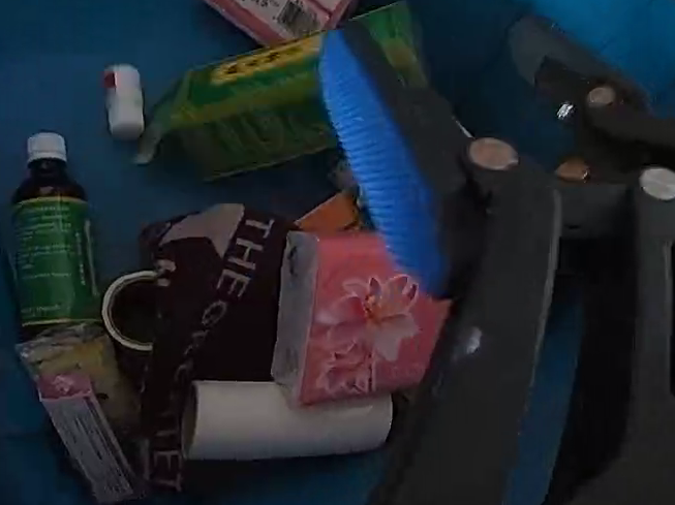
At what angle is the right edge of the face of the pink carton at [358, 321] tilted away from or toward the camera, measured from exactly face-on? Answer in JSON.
{"direction": "away", "degrees": 20}

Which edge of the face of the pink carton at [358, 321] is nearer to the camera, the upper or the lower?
The upper edge

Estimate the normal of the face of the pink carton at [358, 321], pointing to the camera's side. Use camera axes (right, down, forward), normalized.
[0.28, 0.24, -0.93]

